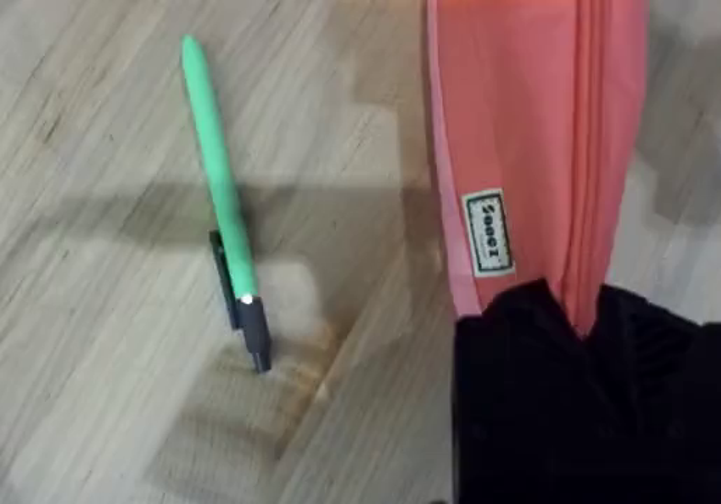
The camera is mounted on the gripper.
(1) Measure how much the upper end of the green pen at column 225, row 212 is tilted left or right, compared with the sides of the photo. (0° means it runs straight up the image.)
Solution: 11 degrees left.
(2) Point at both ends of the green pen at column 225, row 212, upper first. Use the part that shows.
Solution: column 190, row 35 and column 258, row 373
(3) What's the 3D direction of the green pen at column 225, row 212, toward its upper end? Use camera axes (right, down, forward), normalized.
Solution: (-0.19, -0.98, 0.02)
